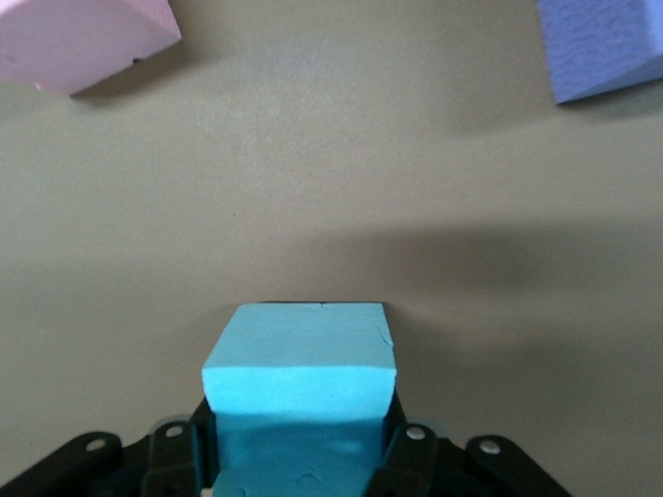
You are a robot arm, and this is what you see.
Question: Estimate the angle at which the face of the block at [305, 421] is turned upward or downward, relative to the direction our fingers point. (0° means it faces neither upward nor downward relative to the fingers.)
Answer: Down by 5°.

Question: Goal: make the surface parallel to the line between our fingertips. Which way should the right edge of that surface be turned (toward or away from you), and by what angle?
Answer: Turn it away from me by 2°.

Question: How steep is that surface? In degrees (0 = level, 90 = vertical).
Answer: 9°.

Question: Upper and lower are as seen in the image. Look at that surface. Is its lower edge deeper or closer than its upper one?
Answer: Deeper.

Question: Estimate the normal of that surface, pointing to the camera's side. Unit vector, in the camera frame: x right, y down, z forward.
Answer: x=-0.03, y=0.20, z=-0.98

